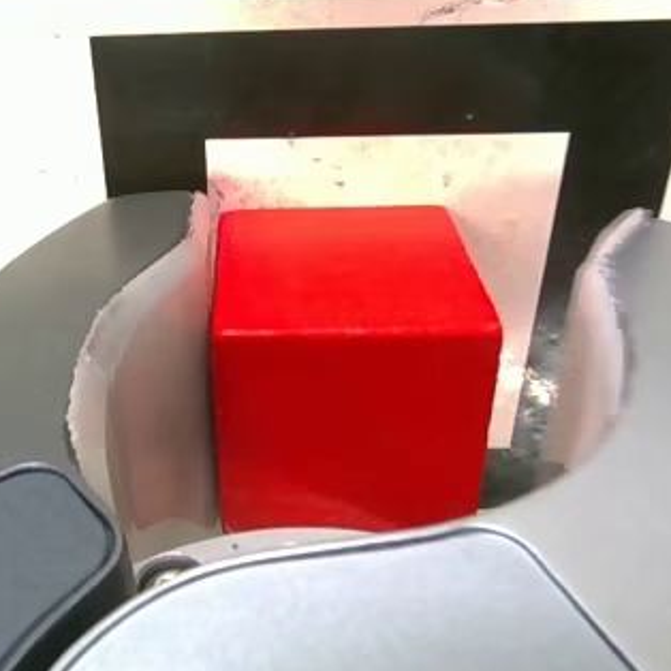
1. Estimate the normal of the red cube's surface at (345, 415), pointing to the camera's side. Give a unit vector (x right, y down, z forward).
x=0.10, y=0.52, z=-0.85
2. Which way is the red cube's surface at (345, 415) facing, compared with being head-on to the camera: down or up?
down
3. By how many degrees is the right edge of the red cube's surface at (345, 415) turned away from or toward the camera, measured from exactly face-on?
7 deg away
